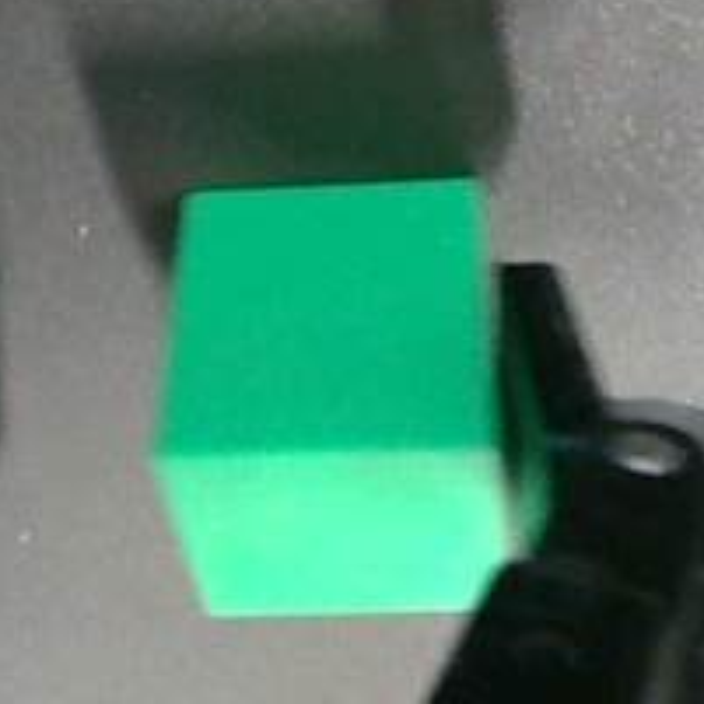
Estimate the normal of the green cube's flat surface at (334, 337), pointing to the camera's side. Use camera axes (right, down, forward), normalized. (-0.06, -0.48, -0.88)
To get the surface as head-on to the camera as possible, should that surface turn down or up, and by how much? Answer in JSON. {"turn": "down", "degrees": 29}
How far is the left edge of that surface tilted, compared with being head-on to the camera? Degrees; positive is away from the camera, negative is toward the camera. 4
